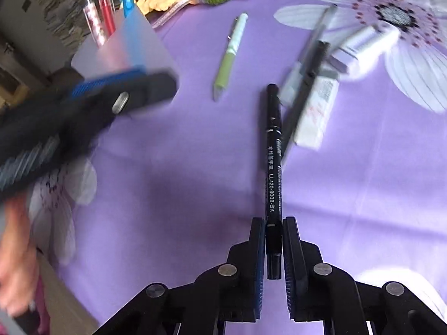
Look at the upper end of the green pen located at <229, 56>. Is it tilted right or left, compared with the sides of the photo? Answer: Right.
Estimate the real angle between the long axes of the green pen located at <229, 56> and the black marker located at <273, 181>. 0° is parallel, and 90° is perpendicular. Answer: 9°.
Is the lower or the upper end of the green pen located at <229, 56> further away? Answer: Upper.
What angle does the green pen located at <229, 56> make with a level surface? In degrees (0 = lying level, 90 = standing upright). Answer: 1°.
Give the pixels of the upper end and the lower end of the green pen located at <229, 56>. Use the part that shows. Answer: <244, 12> and <215, 101>
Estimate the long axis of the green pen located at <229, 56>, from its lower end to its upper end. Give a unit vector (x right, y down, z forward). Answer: x=0.18, y=-0.94, z=0.30
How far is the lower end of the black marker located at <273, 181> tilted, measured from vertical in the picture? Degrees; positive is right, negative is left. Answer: 0
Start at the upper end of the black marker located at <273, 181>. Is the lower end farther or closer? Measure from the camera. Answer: Closer.
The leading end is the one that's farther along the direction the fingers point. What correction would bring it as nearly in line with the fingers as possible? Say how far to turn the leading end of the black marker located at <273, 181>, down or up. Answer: Turn it 48° down.
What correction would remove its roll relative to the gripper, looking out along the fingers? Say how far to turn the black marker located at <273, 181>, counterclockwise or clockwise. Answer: 0°.
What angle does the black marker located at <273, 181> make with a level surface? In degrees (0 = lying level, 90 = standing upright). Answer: 4°.
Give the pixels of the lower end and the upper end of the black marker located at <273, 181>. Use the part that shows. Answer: <274, 279> and <273, 84>
